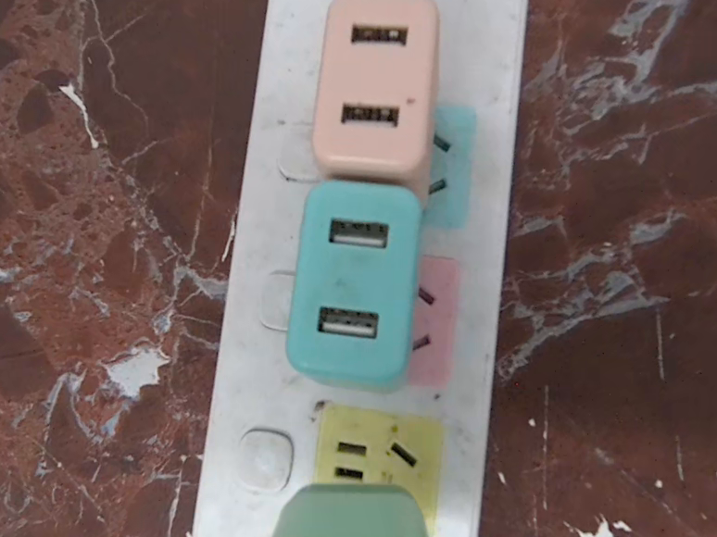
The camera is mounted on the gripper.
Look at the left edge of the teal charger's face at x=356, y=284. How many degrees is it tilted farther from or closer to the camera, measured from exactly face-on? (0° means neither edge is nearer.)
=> Farther by 6°.
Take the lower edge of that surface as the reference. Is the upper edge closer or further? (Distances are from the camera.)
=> Further.
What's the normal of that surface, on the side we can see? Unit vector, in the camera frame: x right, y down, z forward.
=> [-0.09, -0.19, -0.98]
